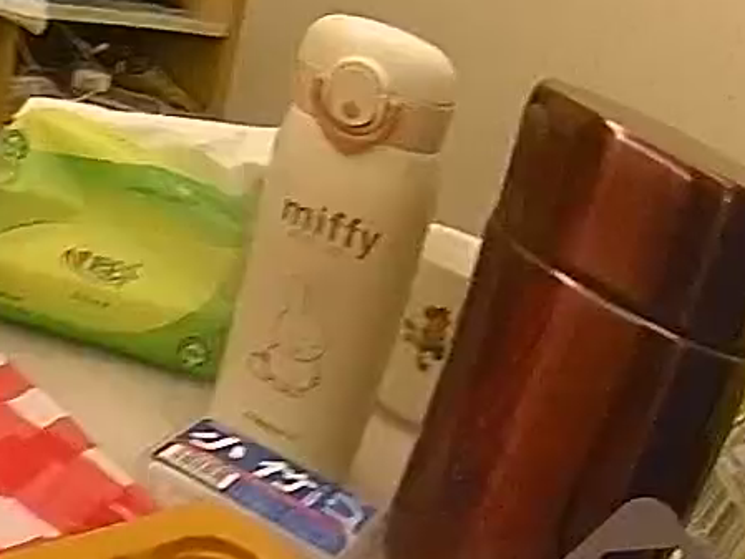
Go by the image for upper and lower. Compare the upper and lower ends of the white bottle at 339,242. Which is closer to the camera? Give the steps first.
Ends: upper 385,24; lower 281,459
Axis, lower to upper (right, down, forward): x=0.28, y=-0.91, z=-0.31
Result: Upper.
